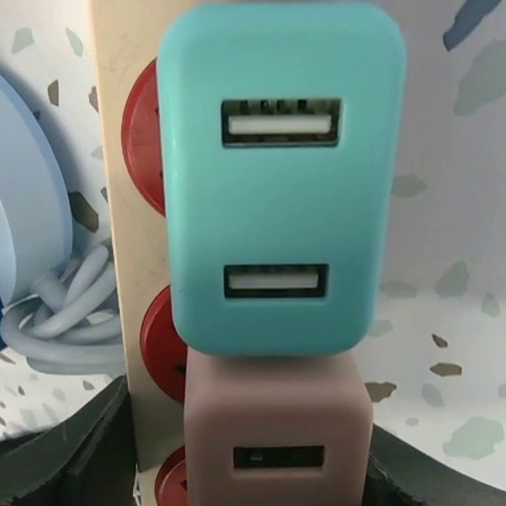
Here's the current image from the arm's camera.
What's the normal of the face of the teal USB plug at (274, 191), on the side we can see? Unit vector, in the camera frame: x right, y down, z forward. x=-0.02, y=0.32, z=-0.95
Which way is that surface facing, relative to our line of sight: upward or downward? Downward.
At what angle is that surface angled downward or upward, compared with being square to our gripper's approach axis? Upward by 23°.
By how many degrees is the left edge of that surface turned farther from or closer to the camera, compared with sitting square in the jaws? Farther from the camera by 3°.
